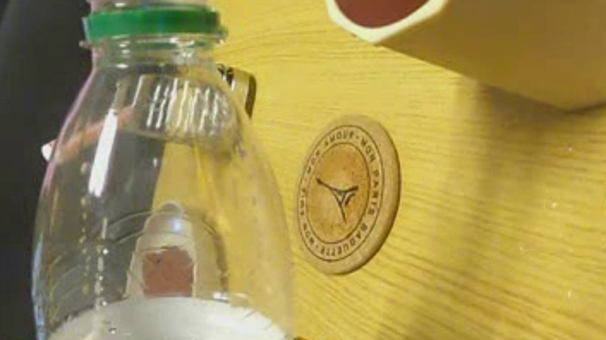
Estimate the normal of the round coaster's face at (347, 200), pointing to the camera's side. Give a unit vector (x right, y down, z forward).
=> [-0.80, -0.21, -0.56]
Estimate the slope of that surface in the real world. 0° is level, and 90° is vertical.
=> 1 deg.
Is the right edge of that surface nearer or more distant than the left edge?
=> Nearer.
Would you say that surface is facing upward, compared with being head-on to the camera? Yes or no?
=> Yes.
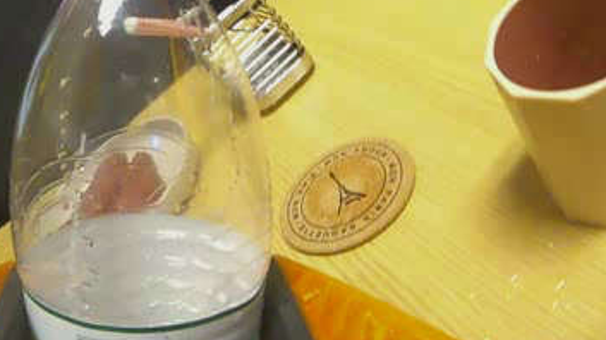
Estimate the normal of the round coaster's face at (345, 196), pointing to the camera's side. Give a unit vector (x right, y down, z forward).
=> [-0.48, -0.61, -0.63]
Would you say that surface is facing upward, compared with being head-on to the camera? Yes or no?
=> Yes.
